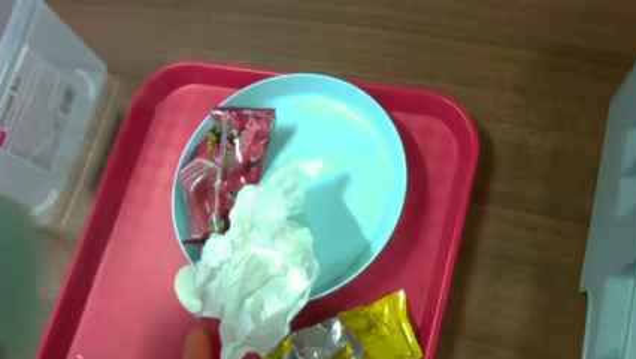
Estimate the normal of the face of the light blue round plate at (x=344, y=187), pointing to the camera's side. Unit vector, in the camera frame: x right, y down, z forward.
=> [-0.33, -0.36, -0.87]
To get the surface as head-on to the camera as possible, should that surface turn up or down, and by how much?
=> turn it down by 21°
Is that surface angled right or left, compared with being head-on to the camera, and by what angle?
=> left by 17°
